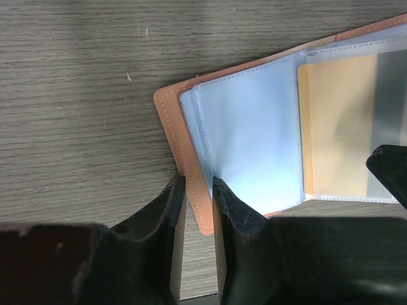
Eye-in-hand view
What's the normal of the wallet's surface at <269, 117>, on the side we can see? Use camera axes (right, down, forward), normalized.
x=0.14, y=0.38, z=-0.91
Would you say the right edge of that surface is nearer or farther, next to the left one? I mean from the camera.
Farther.
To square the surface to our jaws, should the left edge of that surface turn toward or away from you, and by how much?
Turn it 8 degrees away from me.
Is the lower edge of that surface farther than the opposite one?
Yes.
